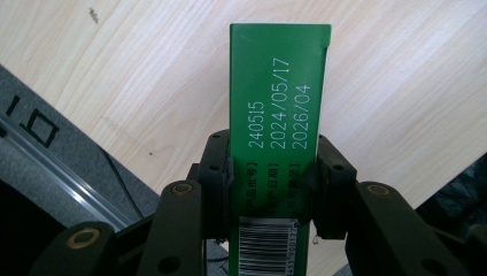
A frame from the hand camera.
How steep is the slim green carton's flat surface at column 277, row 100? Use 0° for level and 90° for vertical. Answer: 4 degrees.
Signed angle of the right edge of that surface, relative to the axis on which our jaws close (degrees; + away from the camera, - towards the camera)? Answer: -3
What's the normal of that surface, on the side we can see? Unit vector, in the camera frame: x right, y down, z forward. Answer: (-0.05, 0.25, -0.97)
